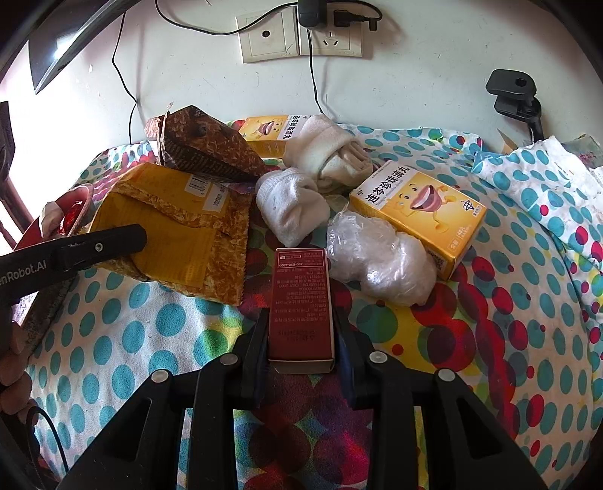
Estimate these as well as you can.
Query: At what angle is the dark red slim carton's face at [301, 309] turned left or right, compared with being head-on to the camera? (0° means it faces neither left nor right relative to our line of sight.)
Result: left by 2°
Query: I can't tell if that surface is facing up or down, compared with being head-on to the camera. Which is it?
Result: up
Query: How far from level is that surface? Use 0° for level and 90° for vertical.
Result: 3°
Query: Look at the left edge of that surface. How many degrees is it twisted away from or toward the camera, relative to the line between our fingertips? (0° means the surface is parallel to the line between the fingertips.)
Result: away by 2°
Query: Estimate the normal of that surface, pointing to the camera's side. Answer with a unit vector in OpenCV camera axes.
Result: (-0.03, -0.66, -0.75)
